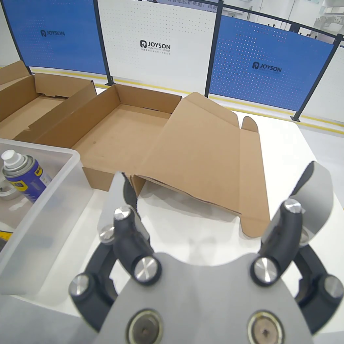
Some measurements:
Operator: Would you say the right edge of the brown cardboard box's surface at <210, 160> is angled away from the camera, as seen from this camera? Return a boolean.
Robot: true
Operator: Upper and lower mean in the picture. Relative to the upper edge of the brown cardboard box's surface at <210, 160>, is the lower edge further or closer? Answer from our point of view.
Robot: closer
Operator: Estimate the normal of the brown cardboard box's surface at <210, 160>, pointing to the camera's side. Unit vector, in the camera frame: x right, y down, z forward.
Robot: [0.26, -0.56, -0.78]
